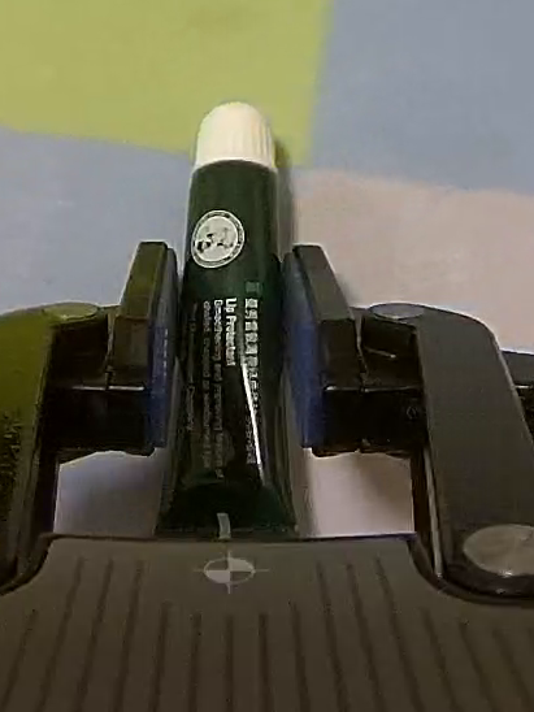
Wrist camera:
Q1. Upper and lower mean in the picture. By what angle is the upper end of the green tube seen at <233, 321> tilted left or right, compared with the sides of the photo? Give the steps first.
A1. Ends: upper <237, 103>; lower <230, 537>
Result: 1 degree right

